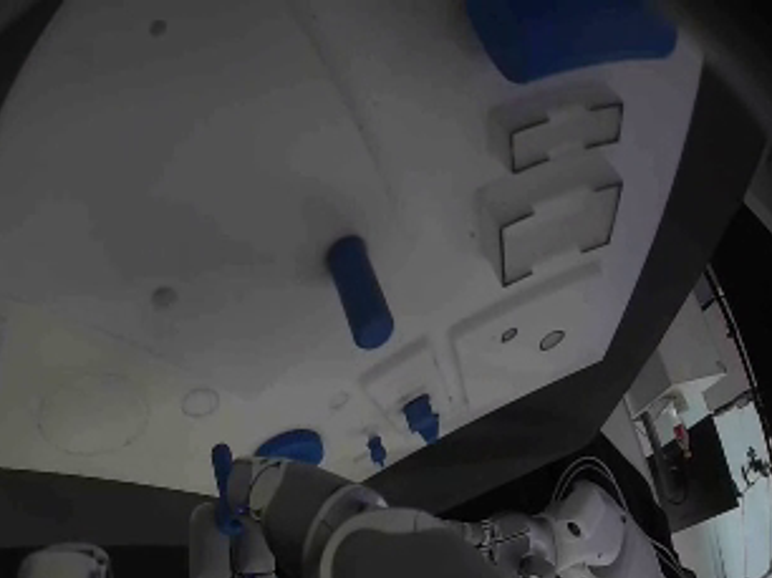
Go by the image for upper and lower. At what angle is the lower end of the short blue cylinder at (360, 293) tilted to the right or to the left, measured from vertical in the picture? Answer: To the right by 20°.
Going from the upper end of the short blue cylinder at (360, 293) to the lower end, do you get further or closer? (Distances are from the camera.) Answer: Closer.
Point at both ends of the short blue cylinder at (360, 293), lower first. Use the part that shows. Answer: (378, 346) and (340, 240)
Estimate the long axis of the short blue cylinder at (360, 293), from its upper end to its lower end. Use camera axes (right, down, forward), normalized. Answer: [0.34, 0.76, -0.56]
